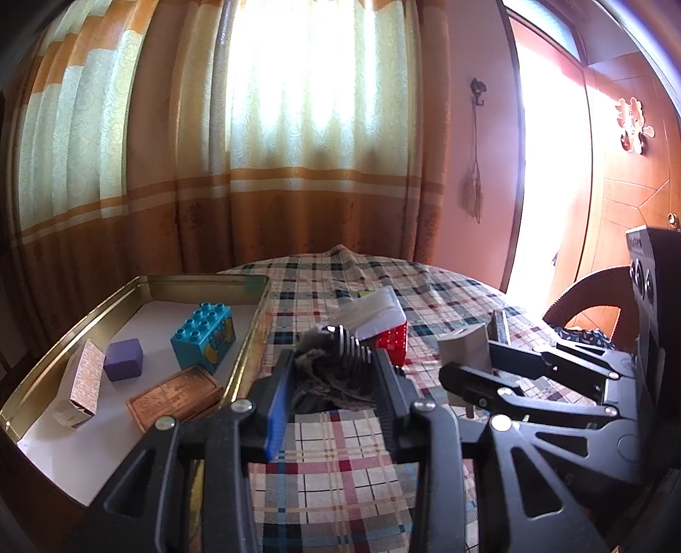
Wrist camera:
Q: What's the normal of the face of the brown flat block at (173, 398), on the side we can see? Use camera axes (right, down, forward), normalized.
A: (0.07, -0.93, -0.36)
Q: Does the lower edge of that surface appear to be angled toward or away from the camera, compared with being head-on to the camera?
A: toward
